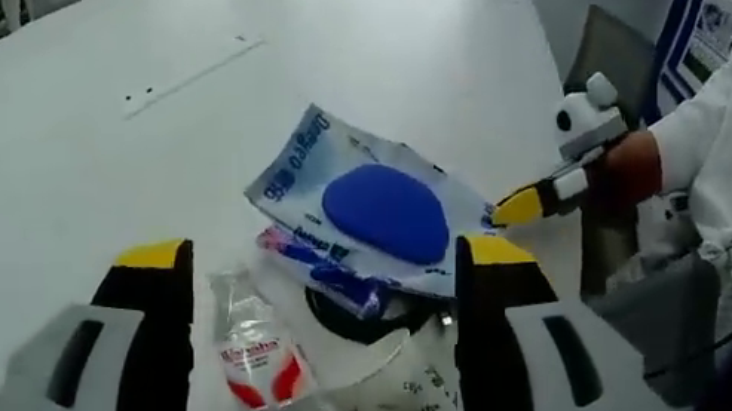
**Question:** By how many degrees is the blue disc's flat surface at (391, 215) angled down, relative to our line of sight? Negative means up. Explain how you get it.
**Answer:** Normal (right, down, forward): (0.32, -0.43, -0.85)
Result: -26

